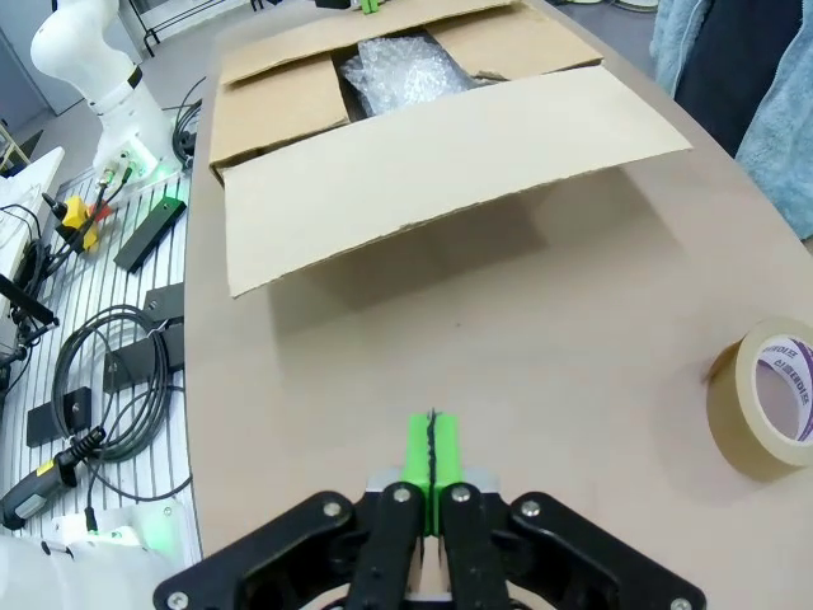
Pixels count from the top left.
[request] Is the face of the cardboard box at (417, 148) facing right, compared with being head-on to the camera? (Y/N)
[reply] N
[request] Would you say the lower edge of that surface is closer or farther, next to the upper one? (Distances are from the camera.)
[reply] closer
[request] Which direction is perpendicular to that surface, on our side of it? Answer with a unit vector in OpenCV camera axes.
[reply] x=-0.15, y=-0.48, z=-0.86
